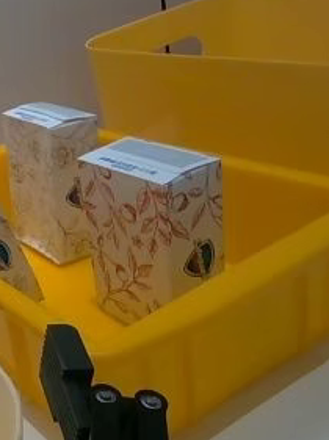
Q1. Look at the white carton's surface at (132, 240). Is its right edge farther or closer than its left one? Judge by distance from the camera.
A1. closer

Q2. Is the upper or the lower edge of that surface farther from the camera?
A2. lower

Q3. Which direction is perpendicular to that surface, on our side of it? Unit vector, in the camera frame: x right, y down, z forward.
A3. (-0.69, 0.37, -0.63)

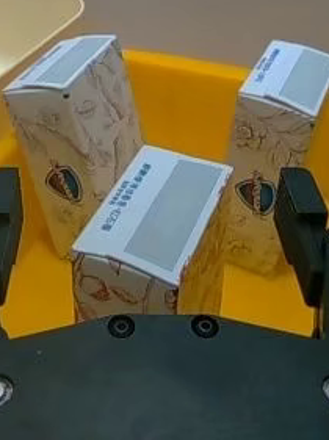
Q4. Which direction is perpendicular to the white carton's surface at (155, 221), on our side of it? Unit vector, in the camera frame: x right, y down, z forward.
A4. (0.03, -0.75, -0.66)

